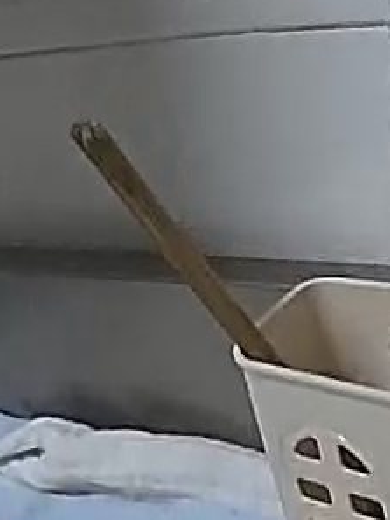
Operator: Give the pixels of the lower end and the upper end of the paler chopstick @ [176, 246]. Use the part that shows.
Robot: [275, 371] and [78, 121]
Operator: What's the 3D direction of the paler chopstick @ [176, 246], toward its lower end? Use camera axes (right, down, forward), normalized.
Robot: [0.56, 0.71, 0.44]
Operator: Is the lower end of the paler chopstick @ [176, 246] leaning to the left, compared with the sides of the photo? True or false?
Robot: False.
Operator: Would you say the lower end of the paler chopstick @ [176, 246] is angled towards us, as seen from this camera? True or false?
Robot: False.
